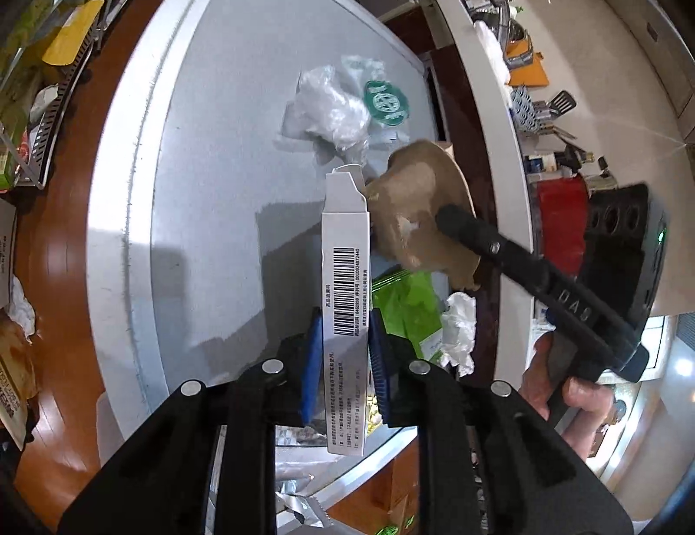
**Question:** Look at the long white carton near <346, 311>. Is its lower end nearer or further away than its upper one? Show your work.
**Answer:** Ends: lower <345, 456>; upper <345, 165>
Axis, upper to lower (right, down, forward): x=0.00, y=0.99, z=0.12
Result: Further away.

